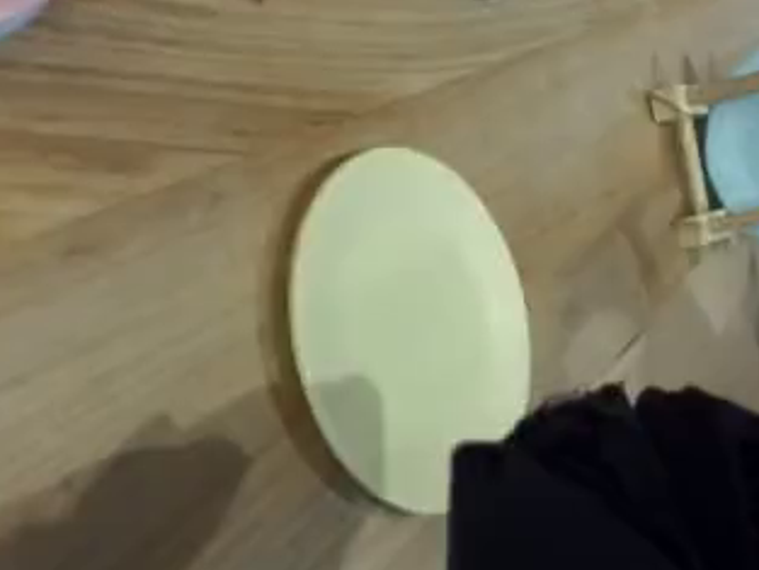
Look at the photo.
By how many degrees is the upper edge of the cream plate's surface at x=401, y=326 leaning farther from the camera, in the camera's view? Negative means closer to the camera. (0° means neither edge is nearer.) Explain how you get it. Normal (right, down, forward): (0.74, -0.14, -0.65)
Result: 10
